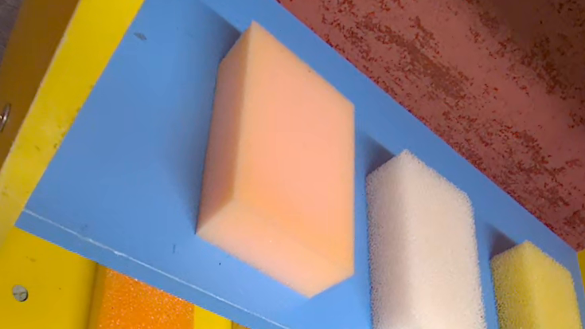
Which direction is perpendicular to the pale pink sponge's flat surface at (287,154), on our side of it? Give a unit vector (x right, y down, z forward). x=0.66, y=-0.49, z=-0.56
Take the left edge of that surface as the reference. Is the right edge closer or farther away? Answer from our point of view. farther away
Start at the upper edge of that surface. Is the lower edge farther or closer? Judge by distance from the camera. closer
